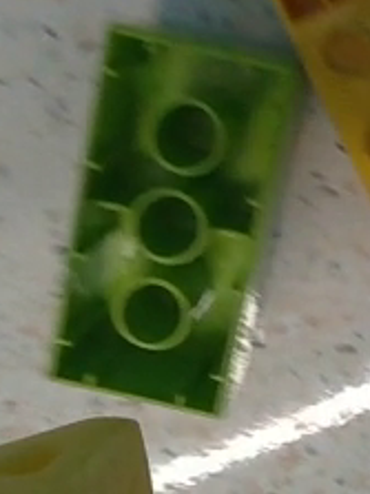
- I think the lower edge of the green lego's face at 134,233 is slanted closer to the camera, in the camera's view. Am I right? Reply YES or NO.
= NO
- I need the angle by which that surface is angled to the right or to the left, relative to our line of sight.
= 18° to the left
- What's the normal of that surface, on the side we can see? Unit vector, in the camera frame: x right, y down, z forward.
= x=-0.25, y=0.27, z=-0.93
